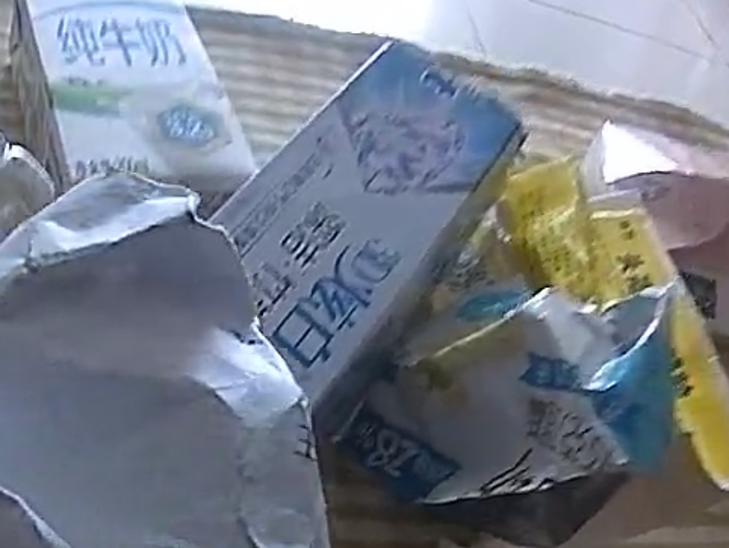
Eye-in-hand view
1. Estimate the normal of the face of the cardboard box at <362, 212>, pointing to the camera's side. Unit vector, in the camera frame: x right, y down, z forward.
[0.20, -0.63, -0.75]
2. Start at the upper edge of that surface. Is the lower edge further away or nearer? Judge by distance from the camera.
Nearer
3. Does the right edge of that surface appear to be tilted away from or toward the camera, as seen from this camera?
Away
